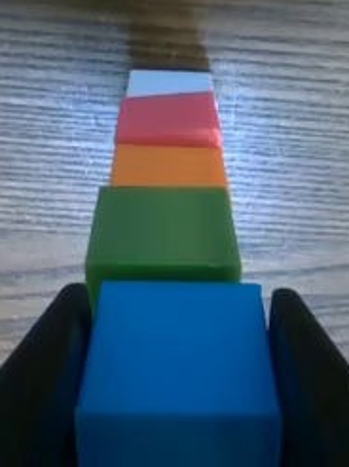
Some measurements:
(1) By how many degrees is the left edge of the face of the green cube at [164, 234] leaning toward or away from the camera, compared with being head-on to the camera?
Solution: toward by 1 deg
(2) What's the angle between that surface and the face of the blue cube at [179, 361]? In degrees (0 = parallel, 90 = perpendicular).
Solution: 0 deg
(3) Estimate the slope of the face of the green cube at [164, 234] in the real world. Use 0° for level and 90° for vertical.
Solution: 84 deg
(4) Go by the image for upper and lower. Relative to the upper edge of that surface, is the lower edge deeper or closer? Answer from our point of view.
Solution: closer
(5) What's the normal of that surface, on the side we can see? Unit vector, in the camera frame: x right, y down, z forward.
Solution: x=0.02, y=-0.79, z=-0.61
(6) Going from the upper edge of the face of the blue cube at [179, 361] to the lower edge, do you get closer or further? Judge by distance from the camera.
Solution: closer
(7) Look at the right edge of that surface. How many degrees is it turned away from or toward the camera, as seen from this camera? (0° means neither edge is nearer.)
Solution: away by 2 deg
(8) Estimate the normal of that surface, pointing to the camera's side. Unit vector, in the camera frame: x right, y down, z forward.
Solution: x=0.02, y=-0.79, z=-0.61
